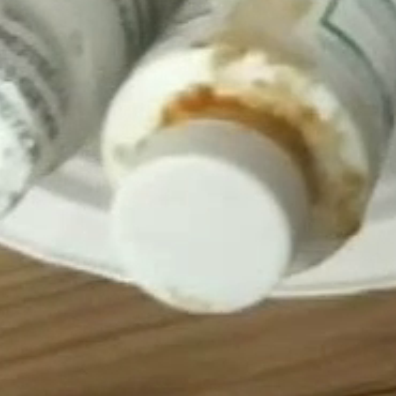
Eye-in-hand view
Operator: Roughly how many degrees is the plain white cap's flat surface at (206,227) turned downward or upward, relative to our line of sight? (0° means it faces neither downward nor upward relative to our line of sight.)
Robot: downward by 24 degrees
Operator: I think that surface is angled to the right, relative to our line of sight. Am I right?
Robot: no
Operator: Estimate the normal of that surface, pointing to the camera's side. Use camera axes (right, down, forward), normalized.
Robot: x=-0.26, y=0.37, z=-0.89
